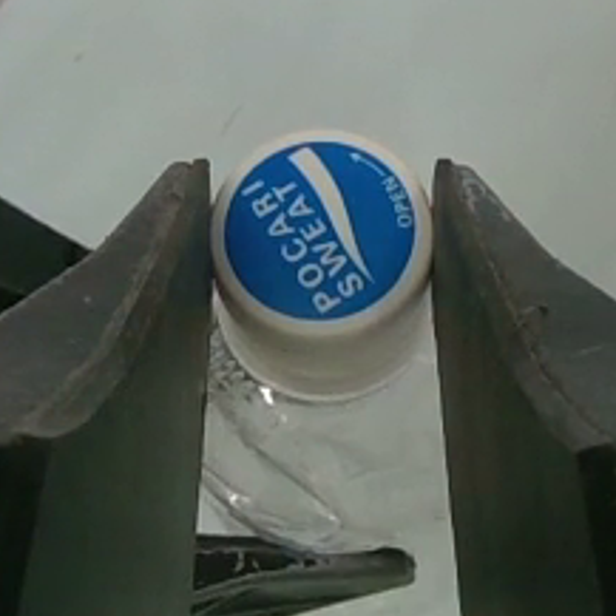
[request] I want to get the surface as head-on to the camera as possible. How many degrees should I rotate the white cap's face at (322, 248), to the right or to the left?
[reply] 0 degrees.
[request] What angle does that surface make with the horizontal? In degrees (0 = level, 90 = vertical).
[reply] 29 degrees.
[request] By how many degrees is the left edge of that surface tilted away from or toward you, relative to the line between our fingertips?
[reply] Toward by 1 degree.
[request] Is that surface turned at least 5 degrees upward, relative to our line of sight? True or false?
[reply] True.
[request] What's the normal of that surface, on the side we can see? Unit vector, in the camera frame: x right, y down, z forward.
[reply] [-0.01, -0.21, -0.98]
